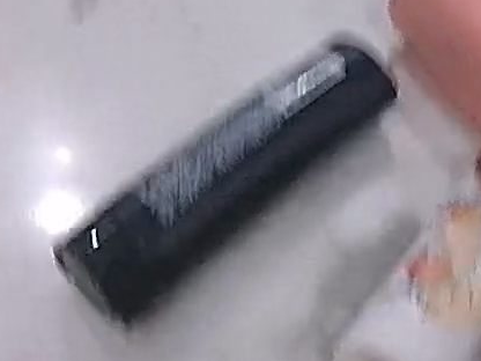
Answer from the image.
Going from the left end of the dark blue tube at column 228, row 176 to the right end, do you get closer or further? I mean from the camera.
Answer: further
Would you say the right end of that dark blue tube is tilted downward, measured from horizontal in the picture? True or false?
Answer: false
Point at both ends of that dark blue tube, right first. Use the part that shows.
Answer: column 381, row 60 and column 83, row 300
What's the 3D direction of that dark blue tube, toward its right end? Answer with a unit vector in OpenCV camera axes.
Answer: (0.72, -0.57, 0.40)
